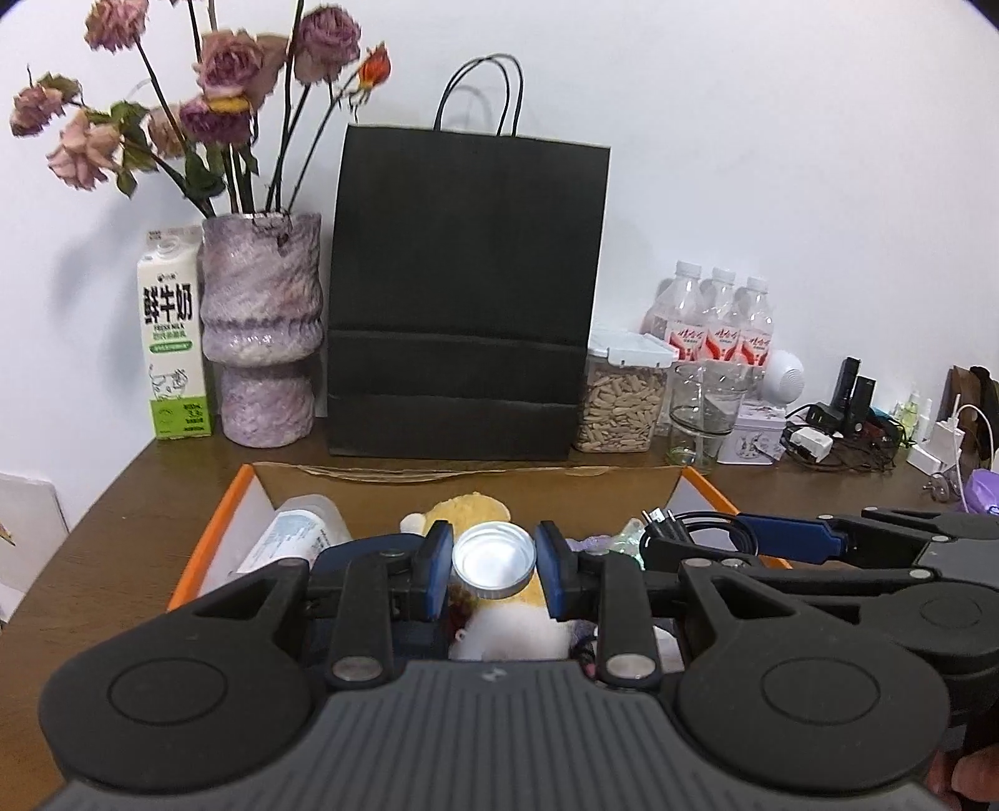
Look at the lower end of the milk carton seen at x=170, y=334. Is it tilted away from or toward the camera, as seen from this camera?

Away

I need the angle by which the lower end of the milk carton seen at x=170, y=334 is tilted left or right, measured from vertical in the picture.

4 deg right

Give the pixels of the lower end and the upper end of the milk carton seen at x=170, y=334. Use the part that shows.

x=183, y=440 and x=168, y=228

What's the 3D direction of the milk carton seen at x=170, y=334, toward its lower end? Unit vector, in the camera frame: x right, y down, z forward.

[-0.09, 0.94, 0.33]

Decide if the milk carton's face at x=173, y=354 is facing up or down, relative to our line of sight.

Down

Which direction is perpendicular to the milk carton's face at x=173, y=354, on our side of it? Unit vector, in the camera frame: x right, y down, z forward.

[0.41, 0.35, -0.84]

